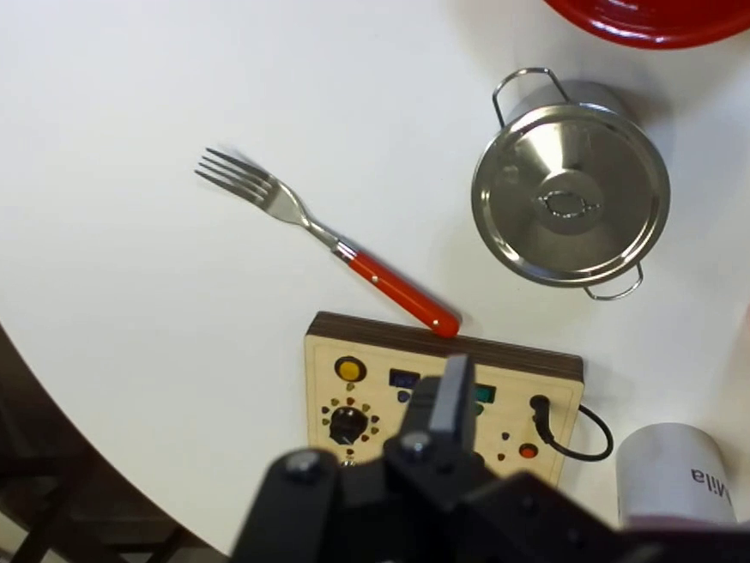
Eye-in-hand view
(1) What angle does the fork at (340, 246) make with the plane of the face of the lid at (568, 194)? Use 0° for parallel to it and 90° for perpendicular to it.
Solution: 4 degrees
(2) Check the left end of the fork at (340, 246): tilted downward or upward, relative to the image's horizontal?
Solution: upward
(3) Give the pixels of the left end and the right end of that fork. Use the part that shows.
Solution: (206, 148) and (457, 332)
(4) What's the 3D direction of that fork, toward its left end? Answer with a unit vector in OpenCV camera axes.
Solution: (-0.80, -0.60, -0.05)
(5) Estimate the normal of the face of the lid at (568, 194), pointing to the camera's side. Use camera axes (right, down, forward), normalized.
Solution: (-0.24, 0.52, -0.82)
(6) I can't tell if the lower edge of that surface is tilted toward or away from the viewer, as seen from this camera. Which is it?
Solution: away from the viewer
